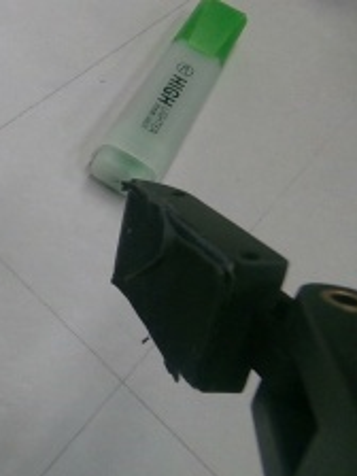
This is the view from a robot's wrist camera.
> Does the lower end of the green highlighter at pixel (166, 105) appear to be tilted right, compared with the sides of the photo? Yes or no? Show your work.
Ends: lower (114, 189); upper (227, 5)
Result: no
